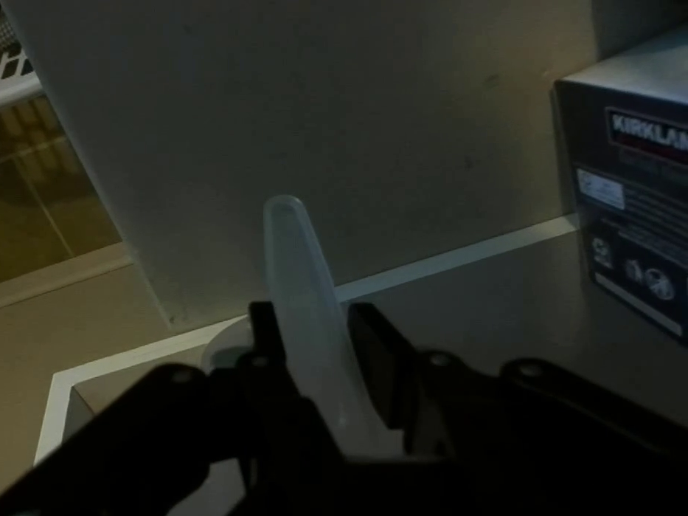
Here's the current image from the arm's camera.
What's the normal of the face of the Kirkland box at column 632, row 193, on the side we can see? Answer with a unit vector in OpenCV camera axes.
[-0.92, 0.38, -0.06]
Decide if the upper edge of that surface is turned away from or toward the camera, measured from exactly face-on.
toward
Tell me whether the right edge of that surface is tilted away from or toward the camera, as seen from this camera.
toward
